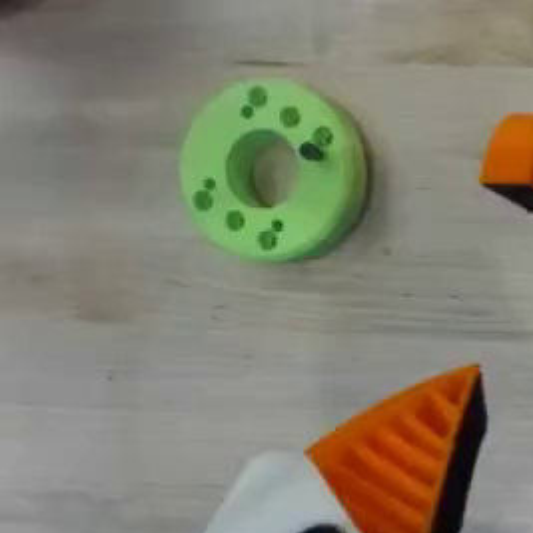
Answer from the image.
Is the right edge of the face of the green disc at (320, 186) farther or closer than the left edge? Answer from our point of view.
closer
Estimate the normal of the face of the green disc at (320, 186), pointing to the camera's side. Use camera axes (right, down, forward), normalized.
[-0.53, -0.05, -0.84]
